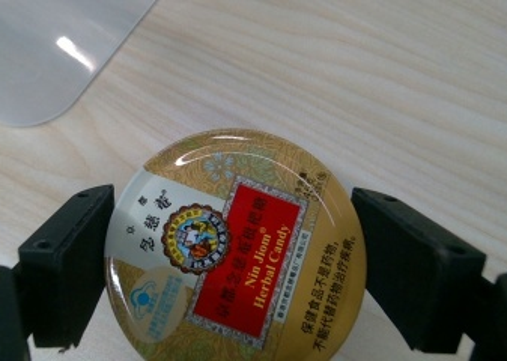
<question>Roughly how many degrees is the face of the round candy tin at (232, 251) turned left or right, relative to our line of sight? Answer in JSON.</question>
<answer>{"direction": "right", "degrees": 7}</answer>
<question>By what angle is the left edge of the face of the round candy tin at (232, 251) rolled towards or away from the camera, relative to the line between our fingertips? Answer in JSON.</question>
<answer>{"direction": "towards", "degrees": 1}</answer>
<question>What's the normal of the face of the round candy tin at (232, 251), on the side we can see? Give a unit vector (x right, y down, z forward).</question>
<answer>(0.19, -0.18, -0.97)</answer>
